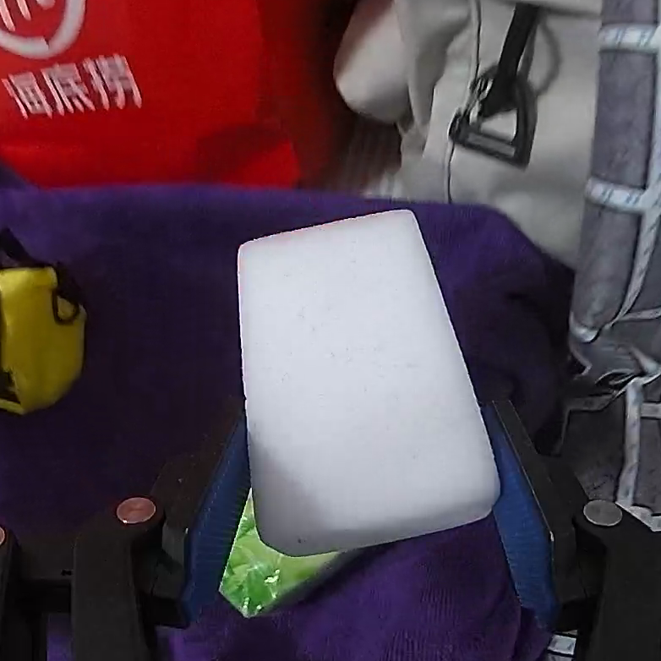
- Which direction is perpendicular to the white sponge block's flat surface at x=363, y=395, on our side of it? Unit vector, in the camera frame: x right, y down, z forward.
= [-0.14, -0.49, -0.86]
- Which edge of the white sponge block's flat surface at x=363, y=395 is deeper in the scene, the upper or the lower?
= Upper
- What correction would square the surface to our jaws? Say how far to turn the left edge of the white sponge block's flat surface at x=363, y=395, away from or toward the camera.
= Turn it 5° toward the camera
